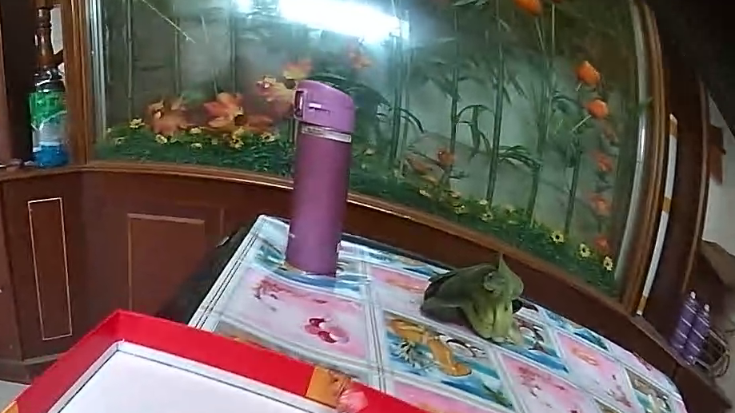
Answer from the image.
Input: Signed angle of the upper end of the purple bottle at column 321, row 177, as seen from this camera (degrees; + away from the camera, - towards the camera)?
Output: -8
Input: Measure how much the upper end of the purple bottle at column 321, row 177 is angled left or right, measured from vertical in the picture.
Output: right by 5°
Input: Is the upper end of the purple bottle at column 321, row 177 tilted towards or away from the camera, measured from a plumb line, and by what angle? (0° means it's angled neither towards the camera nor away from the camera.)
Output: towards by 2°
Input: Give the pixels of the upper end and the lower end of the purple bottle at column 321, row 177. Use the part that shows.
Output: column 325, row 83 and column 310, row 273
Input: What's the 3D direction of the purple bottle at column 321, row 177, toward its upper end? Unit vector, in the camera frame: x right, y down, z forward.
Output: (0.19, -0.97, -0.17)
